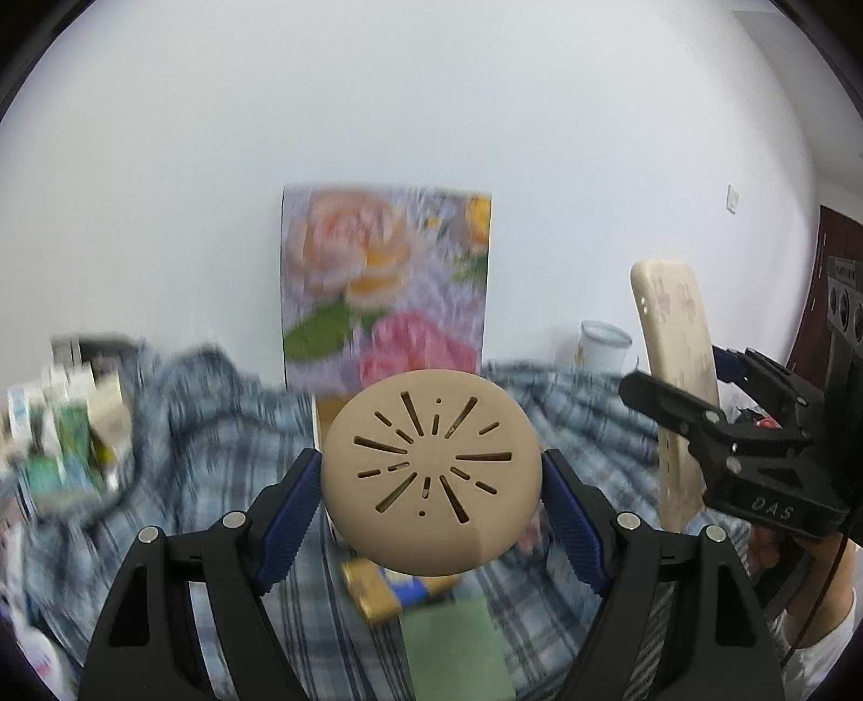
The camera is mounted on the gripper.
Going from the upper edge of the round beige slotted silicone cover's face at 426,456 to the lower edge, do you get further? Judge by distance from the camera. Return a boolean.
false
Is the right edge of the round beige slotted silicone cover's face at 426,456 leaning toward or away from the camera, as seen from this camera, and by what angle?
2° toward
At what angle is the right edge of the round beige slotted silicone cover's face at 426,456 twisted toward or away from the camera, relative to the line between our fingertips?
2° toward
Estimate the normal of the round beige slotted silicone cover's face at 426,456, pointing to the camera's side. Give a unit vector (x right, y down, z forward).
(-0.02, -0.67, -0.74)
